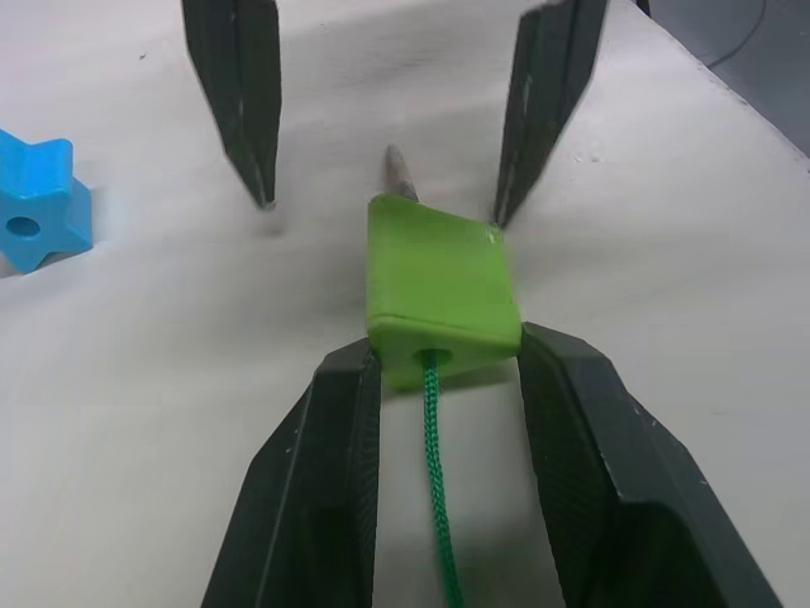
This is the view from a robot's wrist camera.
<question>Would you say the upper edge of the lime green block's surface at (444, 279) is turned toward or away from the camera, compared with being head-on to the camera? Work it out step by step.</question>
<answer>Normal (right, down, forward): (0.29, -0.59, -0.75)
Result: away from the camera</answer>
